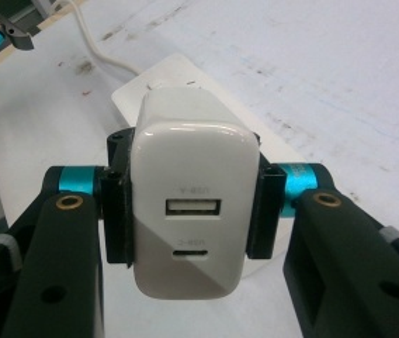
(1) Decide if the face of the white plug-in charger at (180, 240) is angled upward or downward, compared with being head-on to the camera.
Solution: Downward
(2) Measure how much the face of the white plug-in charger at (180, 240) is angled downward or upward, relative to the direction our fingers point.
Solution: Downward by 4°
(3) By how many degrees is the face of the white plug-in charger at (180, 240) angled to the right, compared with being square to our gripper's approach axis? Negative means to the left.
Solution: -1
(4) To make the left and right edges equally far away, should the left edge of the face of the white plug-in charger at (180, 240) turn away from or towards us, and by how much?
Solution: Turn it away from us by 4°
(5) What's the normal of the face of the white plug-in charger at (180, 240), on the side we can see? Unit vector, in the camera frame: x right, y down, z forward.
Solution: (0.12, 0.37, -0.92)
